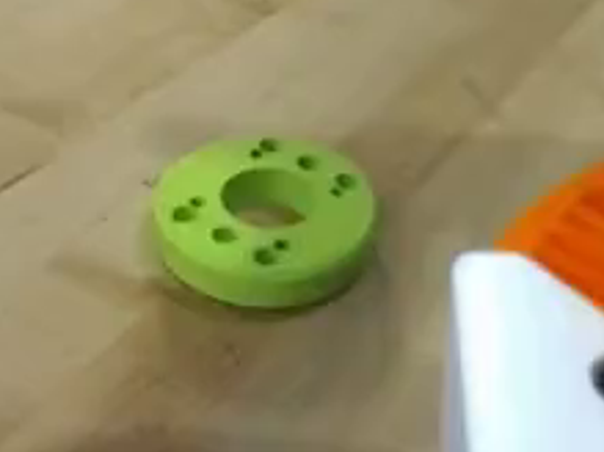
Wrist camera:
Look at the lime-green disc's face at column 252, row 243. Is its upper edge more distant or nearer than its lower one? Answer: more distant
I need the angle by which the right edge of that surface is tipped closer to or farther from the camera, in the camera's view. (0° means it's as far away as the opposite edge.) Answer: farther by 4 degrees
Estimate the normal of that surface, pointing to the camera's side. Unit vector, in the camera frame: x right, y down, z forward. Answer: (0.08, -0.74, -0.67)
